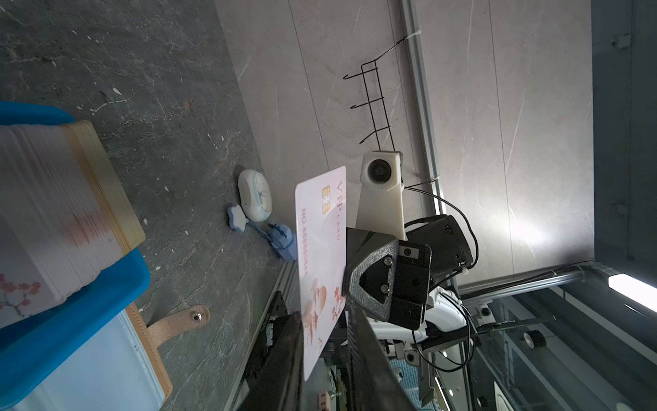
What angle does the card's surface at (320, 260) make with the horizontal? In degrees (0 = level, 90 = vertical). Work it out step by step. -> Normal (right, down, forward): (0.92, 0.08, -0.39)
Up: (0.97, -0.23, -0.09)
Result: 25 deg.
